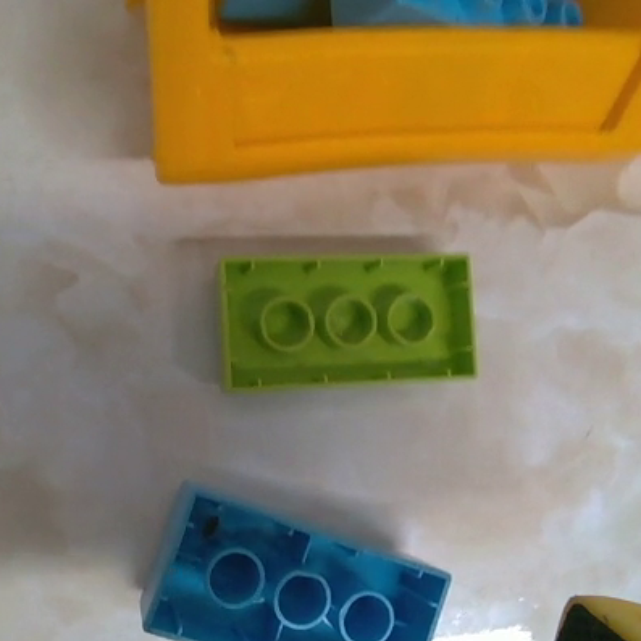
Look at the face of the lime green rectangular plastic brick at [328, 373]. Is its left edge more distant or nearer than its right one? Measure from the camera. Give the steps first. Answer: Normal (right, down, forward): [0.32, -0.12, -0.94]
Result: Nearer.
